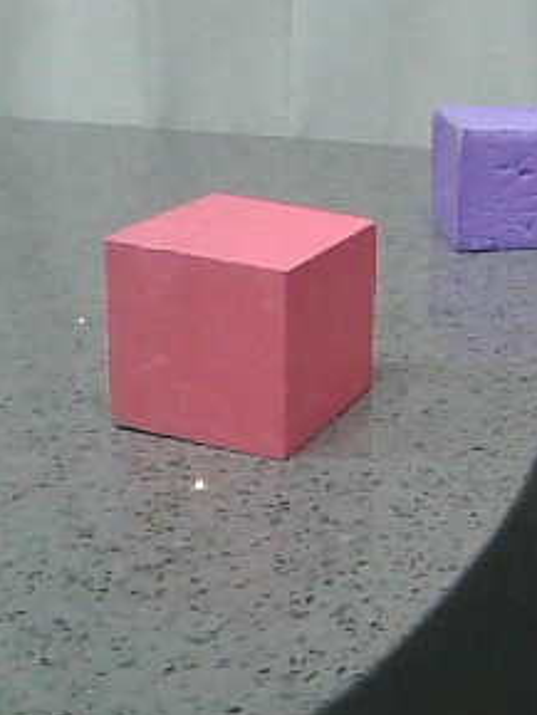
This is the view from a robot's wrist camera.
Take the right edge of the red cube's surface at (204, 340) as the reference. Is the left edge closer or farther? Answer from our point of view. Farther
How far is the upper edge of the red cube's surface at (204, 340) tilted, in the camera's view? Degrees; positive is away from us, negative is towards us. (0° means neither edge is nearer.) -23
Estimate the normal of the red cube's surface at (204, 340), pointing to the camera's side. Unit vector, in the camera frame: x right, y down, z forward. (-0.51, 0.34, -0.79)
